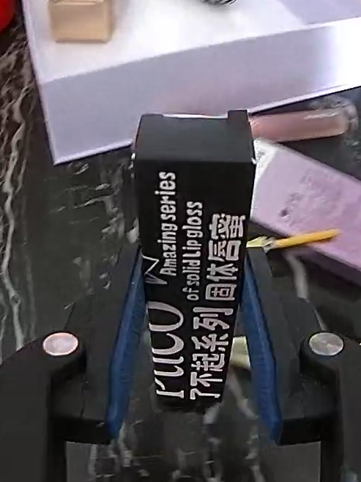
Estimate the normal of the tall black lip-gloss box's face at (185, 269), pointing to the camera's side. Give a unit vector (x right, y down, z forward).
x=-0.07, y=0.71, z=-0.70
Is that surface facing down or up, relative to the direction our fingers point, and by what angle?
17° down
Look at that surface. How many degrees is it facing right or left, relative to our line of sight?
6° left
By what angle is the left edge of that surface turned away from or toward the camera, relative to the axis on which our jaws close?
4° away from the camera
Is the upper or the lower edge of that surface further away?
The lower edge
